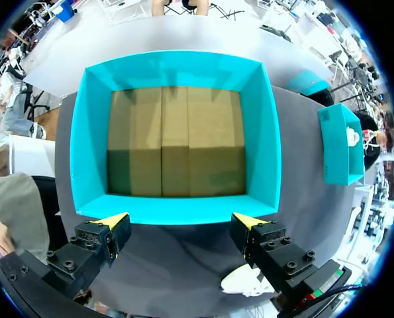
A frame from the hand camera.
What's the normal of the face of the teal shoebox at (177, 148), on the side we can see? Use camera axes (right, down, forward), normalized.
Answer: (0.12, -0.02, -0.99)
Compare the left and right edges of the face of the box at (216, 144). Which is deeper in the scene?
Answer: The right edge
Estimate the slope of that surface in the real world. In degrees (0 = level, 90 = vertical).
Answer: 1°
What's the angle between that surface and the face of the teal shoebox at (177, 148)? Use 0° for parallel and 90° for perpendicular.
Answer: 0°
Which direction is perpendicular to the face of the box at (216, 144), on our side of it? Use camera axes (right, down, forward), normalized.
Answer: (0.12, -0.02, -0.99)
